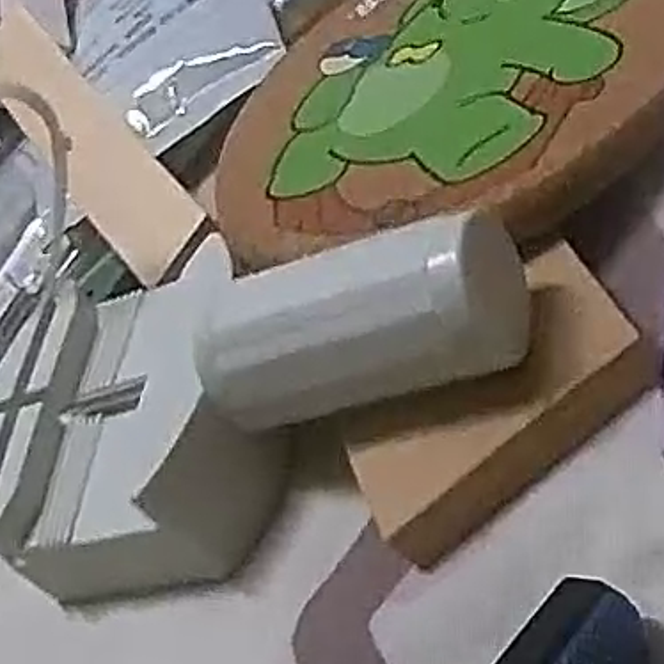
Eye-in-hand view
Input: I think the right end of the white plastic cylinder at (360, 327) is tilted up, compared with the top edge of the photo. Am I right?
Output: yes
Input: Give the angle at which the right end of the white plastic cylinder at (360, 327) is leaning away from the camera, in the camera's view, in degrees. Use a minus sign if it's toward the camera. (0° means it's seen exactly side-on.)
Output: -32
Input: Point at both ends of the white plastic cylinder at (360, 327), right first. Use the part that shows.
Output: (528, 278) and (196, 378)
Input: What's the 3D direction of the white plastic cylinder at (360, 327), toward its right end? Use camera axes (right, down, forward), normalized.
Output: (0.81, -0.23, -0.53)
